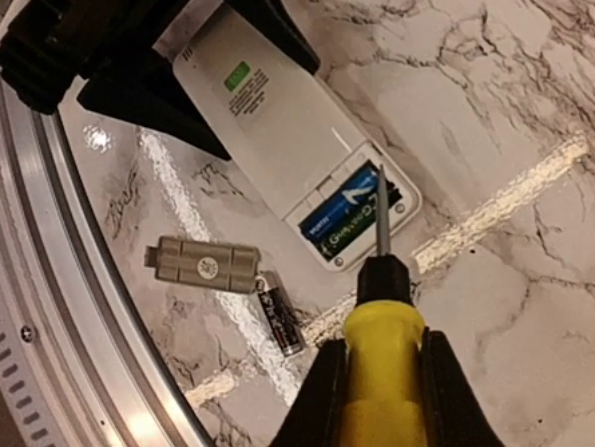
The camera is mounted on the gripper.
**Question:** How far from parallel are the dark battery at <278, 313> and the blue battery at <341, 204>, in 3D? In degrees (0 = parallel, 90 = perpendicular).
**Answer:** 74°

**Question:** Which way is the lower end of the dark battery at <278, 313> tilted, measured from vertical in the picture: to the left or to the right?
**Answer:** To the right

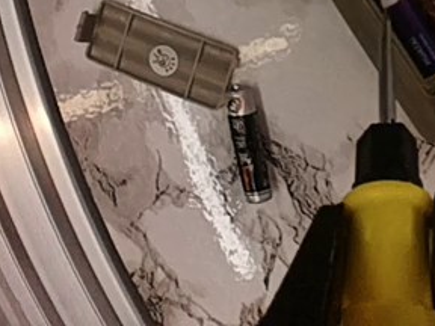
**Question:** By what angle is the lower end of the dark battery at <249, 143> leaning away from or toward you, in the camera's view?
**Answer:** Away from me by 12°

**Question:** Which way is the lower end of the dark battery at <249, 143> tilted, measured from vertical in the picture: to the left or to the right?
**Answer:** To the right

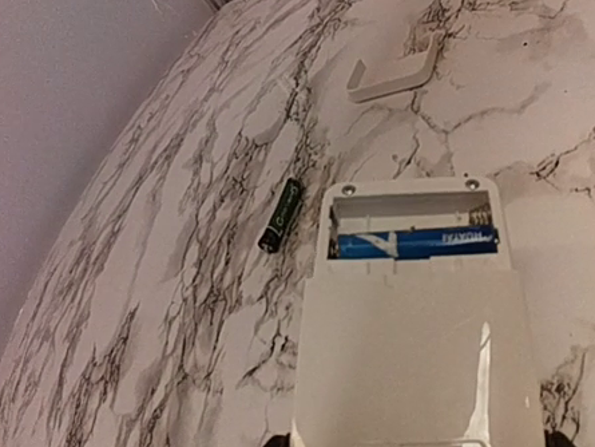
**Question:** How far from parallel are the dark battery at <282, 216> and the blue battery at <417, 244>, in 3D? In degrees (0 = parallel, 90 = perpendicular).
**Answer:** 74°

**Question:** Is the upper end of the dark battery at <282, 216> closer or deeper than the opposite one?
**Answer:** Deeper

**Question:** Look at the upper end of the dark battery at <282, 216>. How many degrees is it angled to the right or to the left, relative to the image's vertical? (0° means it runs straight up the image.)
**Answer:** To the right by 24°

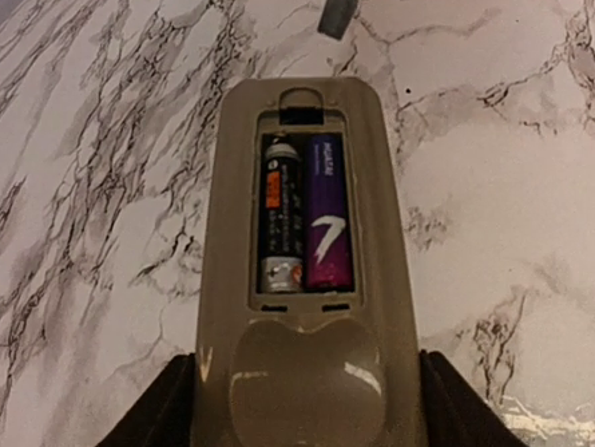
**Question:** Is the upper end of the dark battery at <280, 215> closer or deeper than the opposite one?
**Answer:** Deeper

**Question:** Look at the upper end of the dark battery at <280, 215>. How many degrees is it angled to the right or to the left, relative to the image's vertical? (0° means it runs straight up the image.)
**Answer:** 0°

